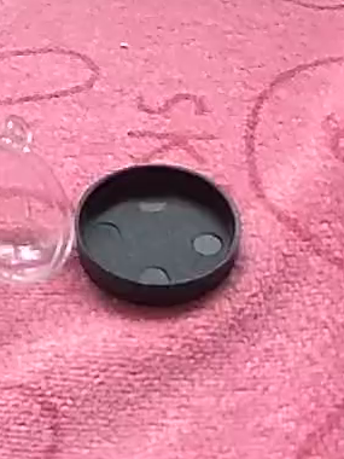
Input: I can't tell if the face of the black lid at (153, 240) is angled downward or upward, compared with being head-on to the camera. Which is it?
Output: upward
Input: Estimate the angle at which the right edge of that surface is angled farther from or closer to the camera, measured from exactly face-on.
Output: 3 degrees farther from the camera
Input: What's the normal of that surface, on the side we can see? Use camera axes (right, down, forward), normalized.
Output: (0.05, -0.67, -0.74)
